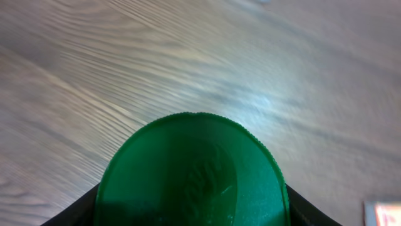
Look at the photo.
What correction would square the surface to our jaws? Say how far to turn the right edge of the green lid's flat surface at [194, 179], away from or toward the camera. 0 deg
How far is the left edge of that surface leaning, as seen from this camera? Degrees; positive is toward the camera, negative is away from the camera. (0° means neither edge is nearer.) -1
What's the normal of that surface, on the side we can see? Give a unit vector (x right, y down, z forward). (0.01, -0.25, -0.97)
